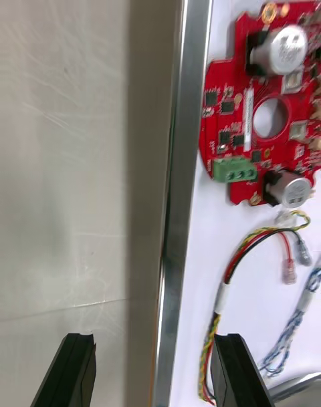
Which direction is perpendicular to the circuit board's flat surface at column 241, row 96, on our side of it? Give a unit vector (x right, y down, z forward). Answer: (0.26, 0.32, -0.91)
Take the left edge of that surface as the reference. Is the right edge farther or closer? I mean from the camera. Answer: farther
